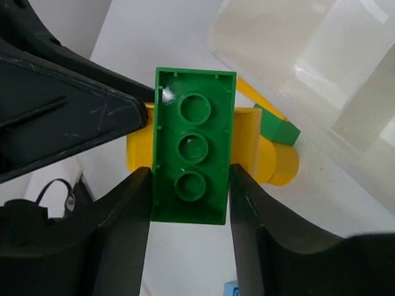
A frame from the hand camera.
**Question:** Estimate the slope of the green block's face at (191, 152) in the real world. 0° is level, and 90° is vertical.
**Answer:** 47 degrees

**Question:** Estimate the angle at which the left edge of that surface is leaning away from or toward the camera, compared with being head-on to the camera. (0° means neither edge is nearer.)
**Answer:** 5 degrees away

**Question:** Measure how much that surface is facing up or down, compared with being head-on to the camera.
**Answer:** 8 degrees down

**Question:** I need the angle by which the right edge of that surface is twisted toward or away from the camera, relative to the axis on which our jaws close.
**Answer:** 3 degrees toward

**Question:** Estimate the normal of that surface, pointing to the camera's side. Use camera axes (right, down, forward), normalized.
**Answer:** [-0.07, 0.12, -0.99]

